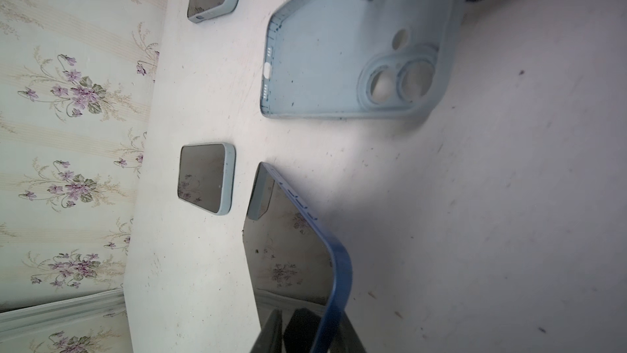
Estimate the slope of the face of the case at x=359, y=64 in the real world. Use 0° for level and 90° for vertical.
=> 1 degree
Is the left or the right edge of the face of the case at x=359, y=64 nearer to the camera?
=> Right
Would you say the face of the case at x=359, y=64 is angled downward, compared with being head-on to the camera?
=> No
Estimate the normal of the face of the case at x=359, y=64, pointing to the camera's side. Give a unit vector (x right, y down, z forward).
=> (-0.66, -0.11, -0.75)
